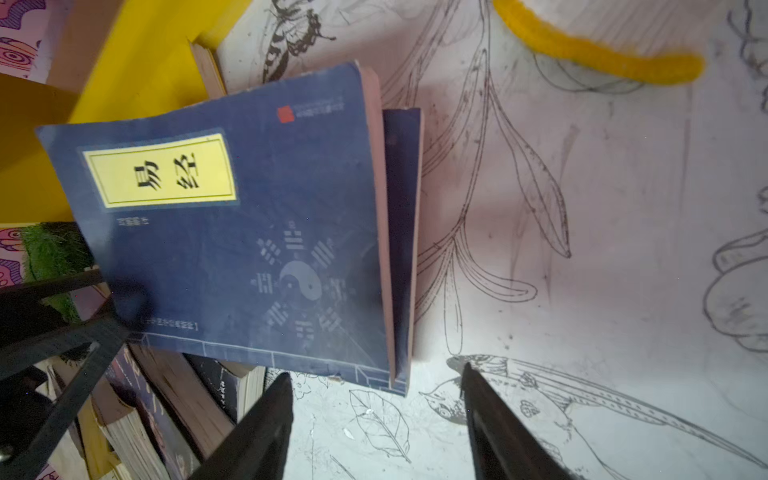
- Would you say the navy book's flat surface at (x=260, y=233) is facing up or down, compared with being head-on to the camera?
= down
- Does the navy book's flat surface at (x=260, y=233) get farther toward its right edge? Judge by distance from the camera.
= no
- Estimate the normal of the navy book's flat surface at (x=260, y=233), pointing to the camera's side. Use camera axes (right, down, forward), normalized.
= [-0.28, 0.24, -0.93]
